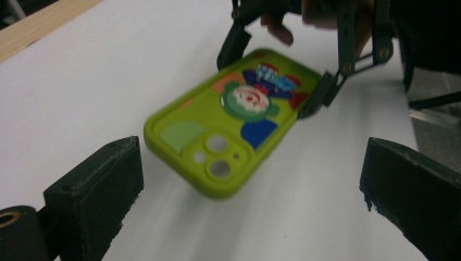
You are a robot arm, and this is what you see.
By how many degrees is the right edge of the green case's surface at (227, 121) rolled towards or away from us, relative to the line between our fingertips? away by 5 degrees
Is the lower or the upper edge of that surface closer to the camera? lower
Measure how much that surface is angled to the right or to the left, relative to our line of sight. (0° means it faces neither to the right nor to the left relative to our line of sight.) right by 6 degrees
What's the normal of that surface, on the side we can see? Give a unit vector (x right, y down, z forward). x=0.09, y=-0.62, z=-0.78
